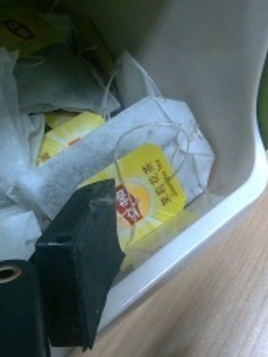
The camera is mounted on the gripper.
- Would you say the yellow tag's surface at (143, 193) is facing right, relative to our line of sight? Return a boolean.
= true
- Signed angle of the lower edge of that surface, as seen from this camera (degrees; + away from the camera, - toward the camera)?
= 11
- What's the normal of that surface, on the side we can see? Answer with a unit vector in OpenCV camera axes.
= [0.32, 0.14, -0.94]
